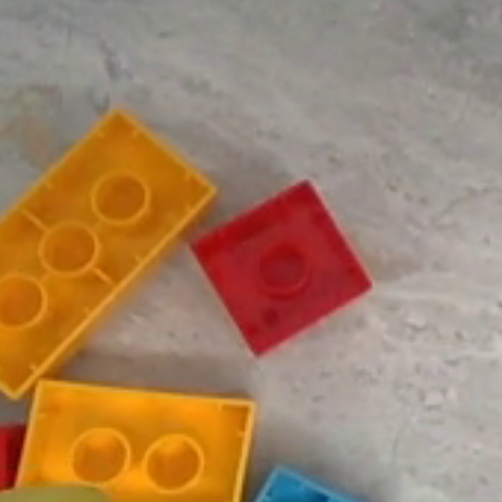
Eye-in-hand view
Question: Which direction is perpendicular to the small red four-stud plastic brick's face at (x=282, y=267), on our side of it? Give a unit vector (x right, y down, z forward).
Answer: [0.05, -0.05, -1.00]

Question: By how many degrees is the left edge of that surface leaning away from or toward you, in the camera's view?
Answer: 4 degrees toward

